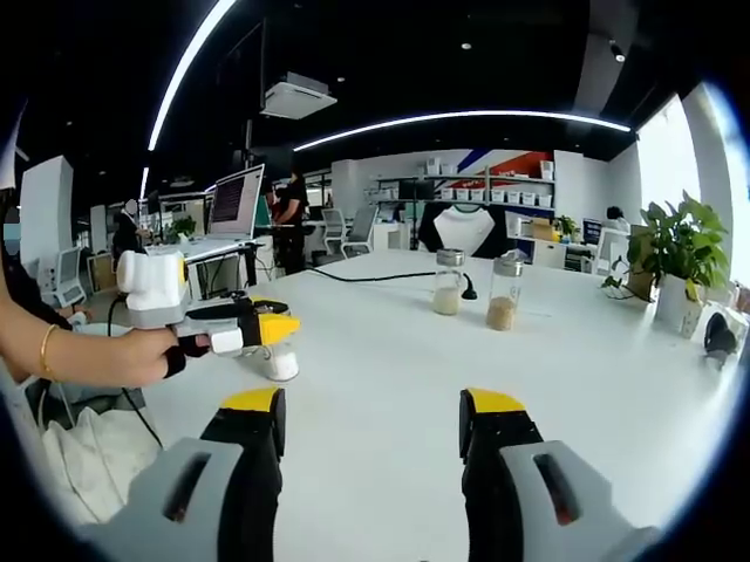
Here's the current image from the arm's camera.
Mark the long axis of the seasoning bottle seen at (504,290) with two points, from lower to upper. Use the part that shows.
(498,330) and (509,250)

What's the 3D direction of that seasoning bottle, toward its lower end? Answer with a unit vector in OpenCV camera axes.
[0.00, 0.97, 0.25]

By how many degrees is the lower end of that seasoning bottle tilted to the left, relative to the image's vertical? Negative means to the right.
8

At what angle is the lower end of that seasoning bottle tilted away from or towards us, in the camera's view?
15° away

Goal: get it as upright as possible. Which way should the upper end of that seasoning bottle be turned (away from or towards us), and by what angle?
turn it 2° towards us

